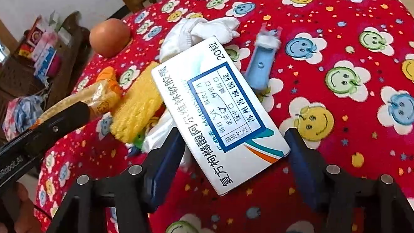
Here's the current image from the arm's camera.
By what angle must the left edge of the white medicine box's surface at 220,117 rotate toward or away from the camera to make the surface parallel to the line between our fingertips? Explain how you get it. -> Normal (right, down, forward): (-0.11, -0.13, -0.99)
Line between the fingertips: (0.99, 0.02, -0.15)
Result: Turn it 2 degrees away from the camera
